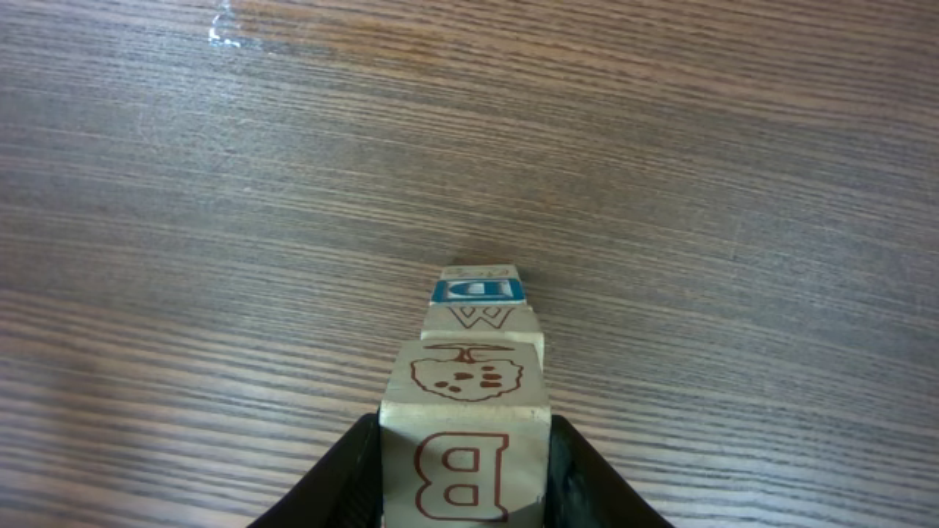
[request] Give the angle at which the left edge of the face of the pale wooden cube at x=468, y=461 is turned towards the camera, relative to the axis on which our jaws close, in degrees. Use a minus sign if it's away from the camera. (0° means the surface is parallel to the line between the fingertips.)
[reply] -1
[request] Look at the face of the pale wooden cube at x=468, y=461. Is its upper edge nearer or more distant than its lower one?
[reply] nearer
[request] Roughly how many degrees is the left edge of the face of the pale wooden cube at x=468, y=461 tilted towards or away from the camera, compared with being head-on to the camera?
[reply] 1 degree away
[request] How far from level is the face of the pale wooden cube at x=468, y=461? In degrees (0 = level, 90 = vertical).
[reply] 2 degrees
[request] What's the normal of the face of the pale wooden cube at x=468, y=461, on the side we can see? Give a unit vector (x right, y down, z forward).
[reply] x=-0.02, y=0.18, z=-0.98
